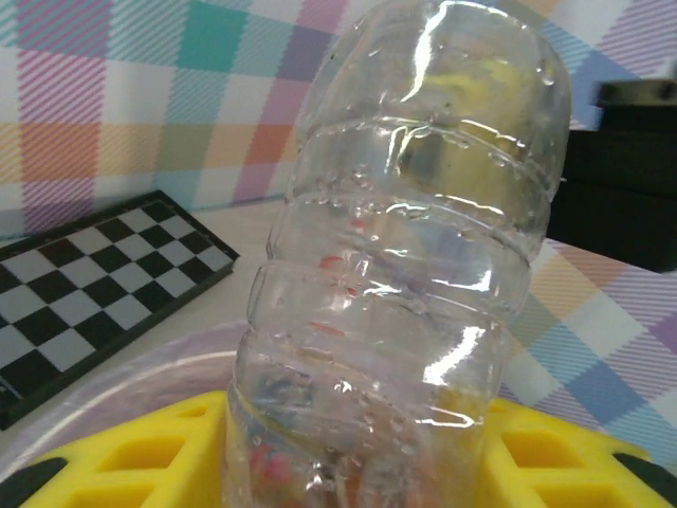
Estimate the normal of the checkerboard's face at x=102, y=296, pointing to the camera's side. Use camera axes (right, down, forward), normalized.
(0.44, -0.67, -0.59)
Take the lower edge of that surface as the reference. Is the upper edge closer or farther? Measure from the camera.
farther
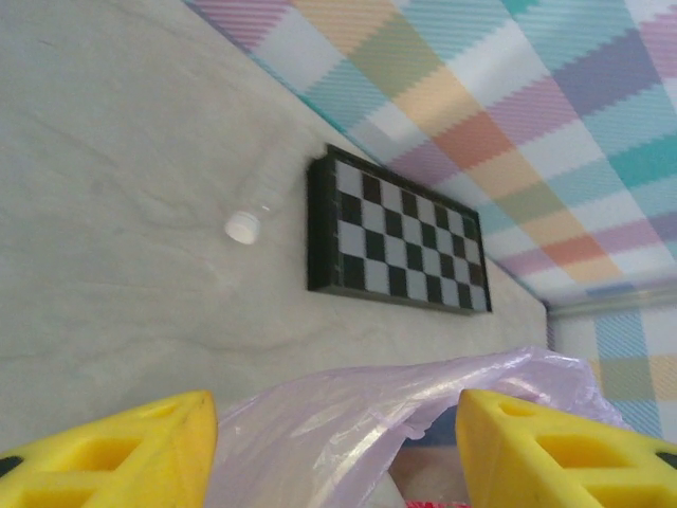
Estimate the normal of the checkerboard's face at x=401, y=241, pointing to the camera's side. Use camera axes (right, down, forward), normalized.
(0.67, -0.24, -0.70)
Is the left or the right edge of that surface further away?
the right edge
